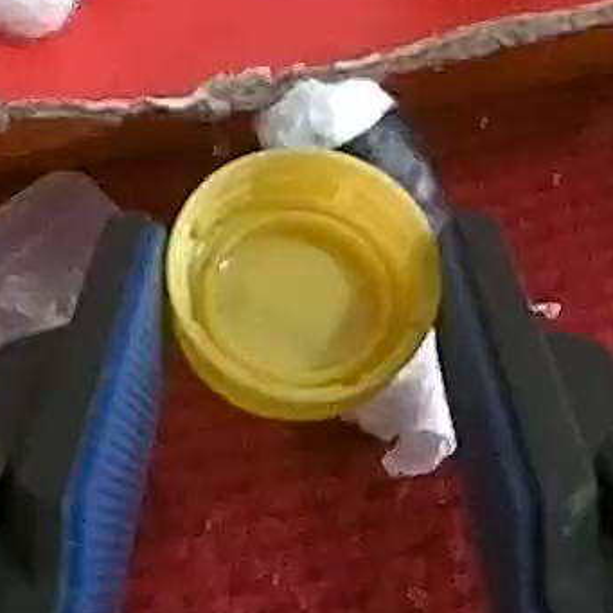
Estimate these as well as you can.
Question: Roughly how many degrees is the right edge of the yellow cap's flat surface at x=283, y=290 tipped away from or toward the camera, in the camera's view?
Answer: 11 deg away

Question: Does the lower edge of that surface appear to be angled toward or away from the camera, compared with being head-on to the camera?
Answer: toward

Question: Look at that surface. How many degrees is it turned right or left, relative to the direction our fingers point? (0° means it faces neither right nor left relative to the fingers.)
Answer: 15 deg right

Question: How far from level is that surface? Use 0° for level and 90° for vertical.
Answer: 19 deg

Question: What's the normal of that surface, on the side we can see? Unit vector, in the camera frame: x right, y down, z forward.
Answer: x=0.21, y=-0.17, z=-0.96

